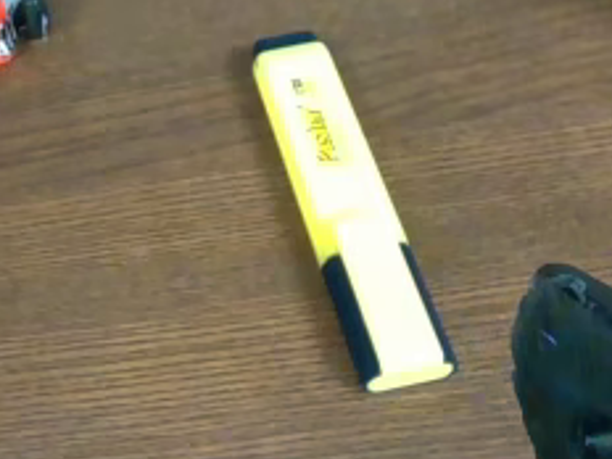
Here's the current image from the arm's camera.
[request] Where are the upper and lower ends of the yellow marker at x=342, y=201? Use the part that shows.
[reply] x=278, y=35 and x=414, y=386
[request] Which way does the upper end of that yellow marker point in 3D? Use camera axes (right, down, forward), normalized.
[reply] x=-0.27, y=-0.83, z=0.49
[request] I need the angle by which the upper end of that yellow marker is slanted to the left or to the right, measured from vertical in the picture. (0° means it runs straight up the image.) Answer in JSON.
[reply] {"direction": "left", "degrees": 21}
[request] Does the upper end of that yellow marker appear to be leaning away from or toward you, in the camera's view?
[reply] Away.
